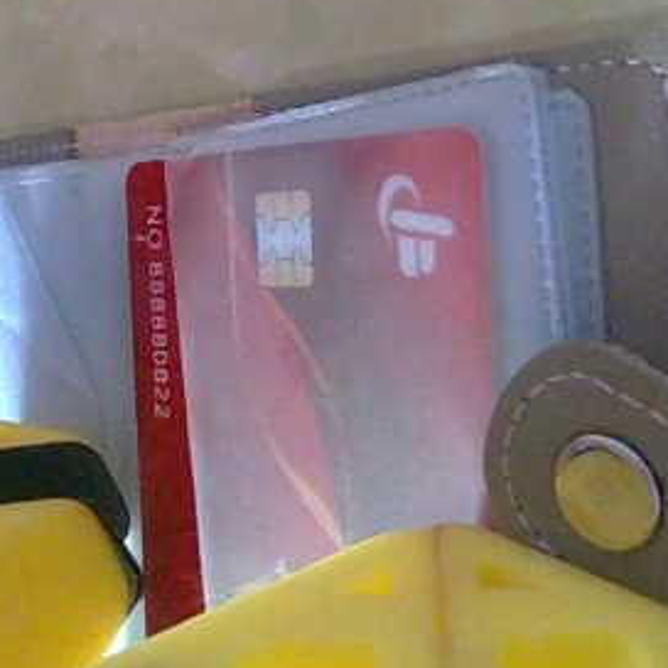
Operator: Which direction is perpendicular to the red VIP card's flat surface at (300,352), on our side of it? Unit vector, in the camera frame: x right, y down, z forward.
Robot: x=-0.68, y=0.09, z=-0.73
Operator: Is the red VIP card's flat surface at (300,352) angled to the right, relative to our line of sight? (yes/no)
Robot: No
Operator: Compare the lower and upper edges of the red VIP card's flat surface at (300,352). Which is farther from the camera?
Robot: Lower
